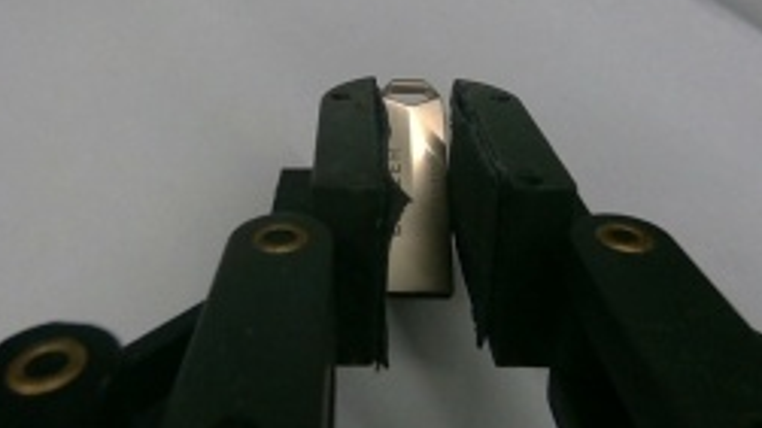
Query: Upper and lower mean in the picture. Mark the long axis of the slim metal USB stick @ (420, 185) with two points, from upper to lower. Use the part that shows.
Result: (417, 79) and (422, 296)
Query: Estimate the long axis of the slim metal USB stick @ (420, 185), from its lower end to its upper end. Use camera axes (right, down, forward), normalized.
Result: [0.01, -0.96, 0.26]
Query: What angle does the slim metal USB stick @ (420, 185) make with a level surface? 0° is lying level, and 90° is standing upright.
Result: 7°
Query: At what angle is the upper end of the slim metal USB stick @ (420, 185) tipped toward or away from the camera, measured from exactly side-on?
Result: 18° away
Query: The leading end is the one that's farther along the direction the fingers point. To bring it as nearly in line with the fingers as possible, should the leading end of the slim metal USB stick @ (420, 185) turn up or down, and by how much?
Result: Turn it 48° down
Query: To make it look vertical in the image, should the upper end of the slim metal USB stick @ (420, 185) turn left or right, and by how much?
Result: Turn it 1° right
